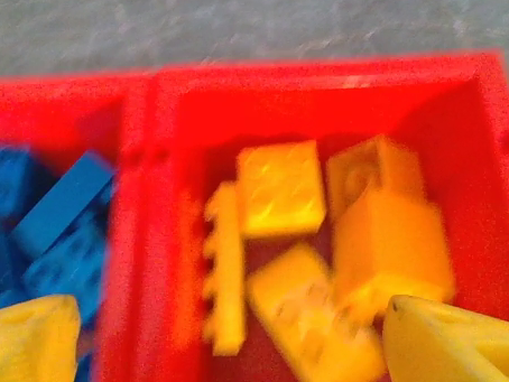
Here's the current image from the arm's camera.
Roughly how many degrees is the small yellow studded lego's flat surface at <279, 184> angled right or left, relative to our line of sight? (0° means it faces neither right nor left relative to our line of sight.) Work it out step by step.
Normal (right, down, forward): [-0.13, -0.25, -0.96]
Result: 4 deg left.
